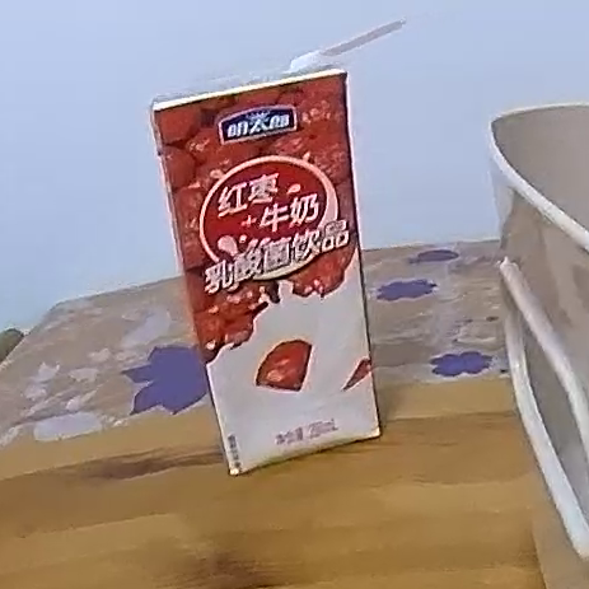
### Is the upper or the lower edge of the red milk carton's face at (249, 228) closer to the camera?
the upper edge

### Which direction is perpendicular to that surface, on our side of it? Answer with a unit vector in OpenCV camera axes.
x=0.18, y=0.29, z=-0.94

